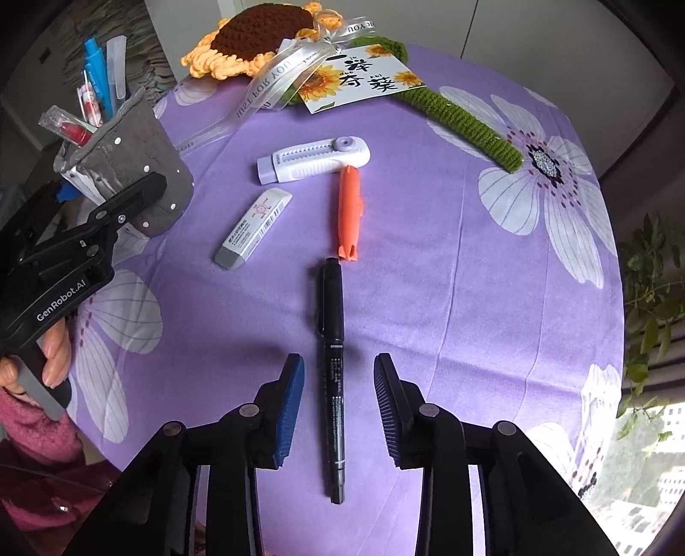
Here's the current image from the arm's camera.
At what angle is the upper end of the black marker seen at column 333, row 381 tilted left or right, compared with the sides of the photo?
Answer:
2° left
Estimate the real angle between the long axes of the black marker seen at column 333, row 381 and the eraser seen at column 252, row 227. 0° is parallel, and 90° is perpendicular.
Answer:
32°
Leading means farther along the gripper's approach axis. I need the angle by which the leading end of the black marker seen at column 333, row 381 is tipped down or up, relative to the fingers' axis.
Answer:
61° up
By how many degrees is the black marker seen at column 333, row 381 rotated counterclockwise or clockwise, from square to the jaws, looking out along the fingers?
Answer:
2° counterclockwise
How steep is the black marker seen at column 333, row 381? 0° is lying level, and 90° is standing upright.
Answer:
2°
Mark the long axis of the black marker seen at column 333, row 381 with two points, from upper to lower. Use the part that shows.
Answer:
column 330, row 257 and column 338, row 504
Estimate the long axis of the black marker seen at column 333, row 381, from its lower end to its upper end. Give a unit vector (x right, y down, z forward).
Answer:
[-0.03, -0.96, 0.29]
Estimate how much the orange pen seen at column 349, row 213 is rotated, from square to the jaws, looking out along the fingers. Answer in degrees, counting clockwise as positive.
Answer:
3
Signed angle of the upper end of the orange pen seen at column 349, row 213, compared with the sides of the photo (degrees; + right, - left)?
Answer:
2
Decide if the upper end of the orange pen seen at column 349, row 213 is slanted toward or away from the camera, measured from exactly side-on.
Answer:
Away
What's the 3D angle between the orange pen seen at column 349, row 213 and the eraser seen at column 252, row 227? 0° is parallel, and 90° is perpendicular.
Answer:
27°
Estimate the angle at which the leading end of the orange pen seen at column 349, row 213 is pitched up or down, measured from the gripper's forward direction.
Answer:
63° up
